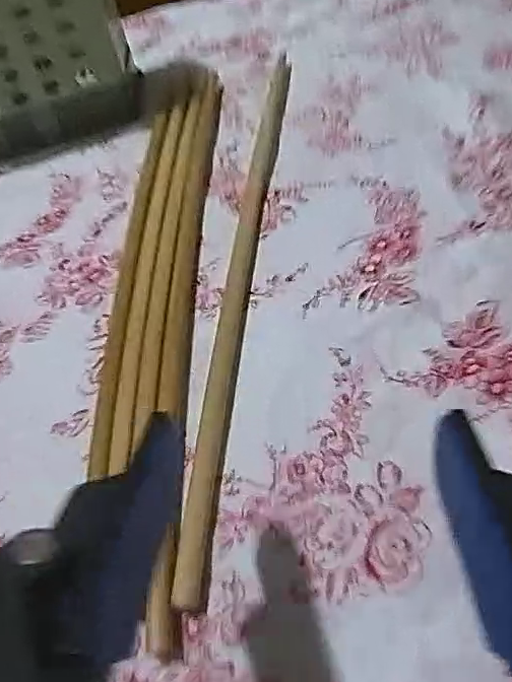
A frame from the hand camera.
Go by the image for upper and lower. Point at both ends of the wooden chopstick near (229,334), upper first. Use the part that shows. (284,57) and (185,612)
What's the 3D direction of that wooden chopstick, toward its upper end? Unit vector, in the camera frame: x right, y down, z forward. (0.11, -0.79, 0.60)
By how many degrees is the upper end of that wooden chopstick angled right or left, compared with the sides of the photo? Right by 10°
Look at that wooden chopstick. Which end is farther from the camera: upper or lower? Upper
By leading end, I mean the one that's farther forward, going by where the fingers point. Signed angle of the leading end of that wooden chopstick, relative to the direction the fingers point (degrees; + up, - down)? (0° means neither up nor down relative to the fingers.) 31
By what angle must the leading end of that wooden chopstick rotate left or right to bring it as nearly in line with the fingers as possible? Turn it left by 4°
